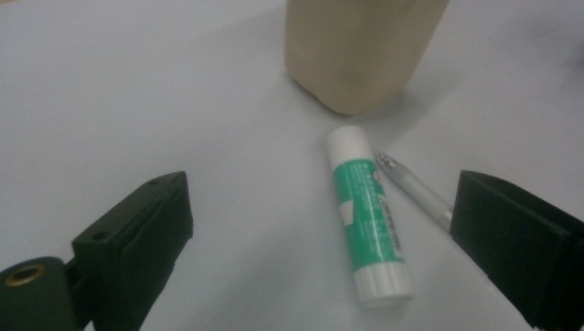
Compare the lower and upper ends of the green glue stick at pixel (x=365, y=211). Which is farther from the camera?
upper

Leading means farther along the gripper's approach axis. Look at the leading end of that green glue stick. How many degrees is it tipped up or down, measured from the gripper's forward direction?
up by 37 degrees

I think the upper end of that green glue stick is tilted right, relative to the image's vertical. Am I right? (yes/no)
no

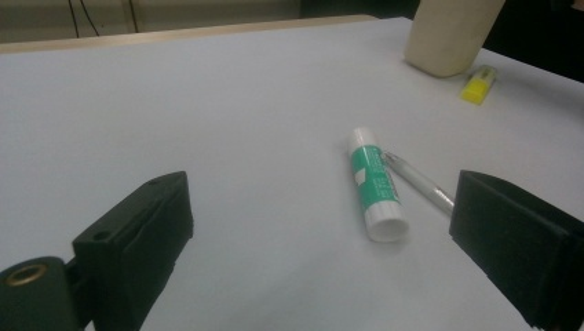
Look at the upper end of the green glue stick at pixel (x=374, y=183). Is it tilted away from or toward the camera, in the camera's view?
away

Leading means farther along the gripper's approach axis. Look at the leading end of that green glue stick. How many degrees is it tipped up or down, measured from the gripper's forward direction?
up by 25 degrees

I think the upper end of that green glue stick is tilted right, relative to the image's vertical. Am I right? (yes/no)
no

